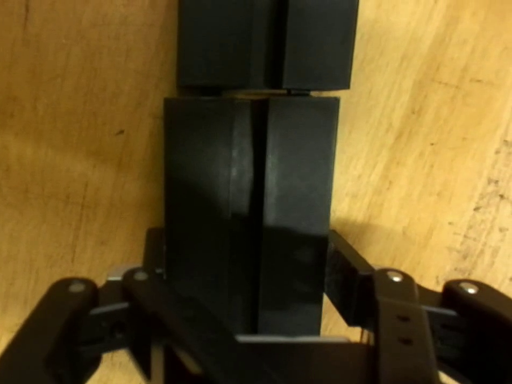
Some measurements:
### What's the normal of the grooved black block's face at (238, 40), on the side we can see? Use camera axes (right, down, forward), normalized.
[0.17, 0.20, -0.96]

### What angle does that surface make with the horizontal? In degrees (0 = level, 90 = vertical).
5°.

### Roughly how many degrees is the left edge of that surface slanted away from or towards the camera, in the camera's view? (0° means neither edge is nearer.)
Towards by 7°.

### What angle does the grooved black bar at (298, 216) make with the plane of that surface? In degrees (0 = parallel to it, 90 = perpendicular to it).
1°.

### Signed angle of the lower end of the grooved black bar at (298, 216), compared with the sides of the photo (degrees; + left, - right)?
5

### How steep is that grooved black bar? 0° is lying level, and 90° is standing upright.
2°.

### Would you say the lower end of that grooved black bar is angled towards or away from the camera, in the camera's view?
Away.

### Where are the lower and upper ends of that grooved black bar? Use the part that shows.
(288, 338) and (308, 97)

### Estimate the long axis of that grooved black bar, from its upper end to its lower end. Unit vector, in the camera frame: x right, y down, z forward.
[-0.05, 0.97, 0.22]

